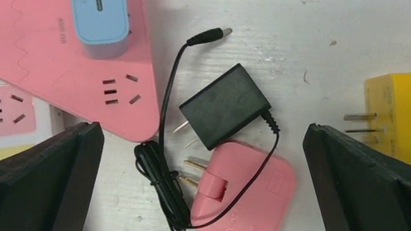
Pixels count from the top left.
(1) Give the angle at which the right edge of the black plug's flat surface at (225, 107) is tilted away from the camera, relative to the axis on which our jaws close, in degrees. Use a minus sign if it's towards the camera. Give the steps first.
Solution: Normal (right, down, forward): x=-0.19, y=0.02, z=-0.98
Line between the fingertips: x=1.00, y=0.00, z=-0.01
Result: -11
